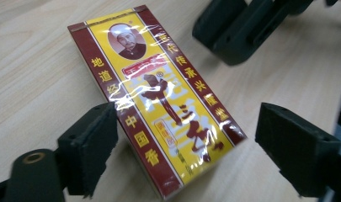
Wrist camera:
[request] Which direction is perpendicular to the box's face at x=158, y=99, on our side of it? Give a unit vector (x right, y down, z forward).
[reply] (0.15, -0.42, -0.90)
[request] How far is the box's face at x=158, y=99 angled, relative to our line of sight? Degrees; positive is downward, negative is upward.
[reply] -25
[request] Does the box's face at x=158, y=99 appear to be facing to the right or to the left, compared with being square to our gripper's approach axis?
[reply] to the right
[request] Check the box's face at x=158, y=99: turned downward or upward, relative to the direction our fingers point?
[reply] upward
